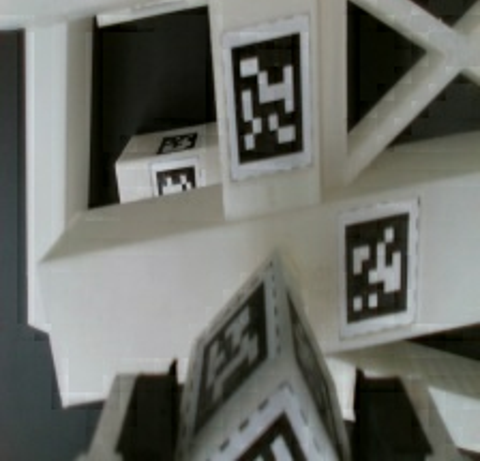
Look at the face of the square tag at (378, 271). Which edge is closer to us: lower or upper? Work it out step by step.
Normal (right, down, forward): x=-0.01, y=0.28, z=-0.96
Result: upper
